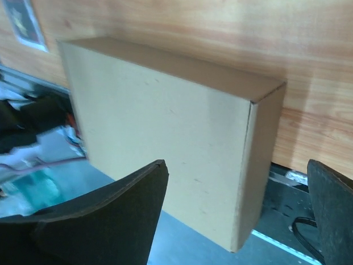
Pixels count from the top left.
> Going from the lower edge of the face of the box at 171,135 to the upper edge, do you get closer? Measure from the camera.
yep
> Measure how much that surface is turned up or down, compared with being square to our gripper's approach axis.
up by 24°
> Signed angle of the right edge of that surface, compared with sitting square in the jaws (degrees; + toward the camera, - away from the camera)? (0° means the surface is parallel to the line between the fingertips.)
30
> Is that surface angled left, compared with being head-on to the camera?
yep
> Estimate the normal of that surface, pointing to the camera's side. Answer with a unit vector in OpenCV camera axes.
x=-0.67, y=0.39, z=-0.63
